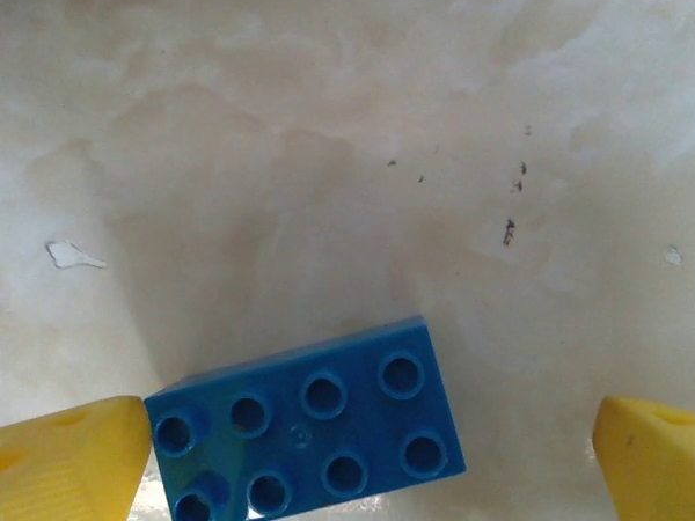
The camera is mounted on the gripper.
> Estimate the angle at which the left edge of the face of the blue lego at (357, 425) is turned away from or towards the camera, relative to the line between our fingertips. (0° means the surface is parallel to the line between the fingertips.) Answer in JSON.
{"direction": "away", "degrees": 1}
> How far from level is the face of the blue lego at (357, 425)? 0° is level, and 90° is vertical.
2°
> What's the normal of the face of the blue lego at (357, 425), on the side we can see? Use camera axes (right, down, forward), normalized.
(-0.07, 0.00, -1.00)
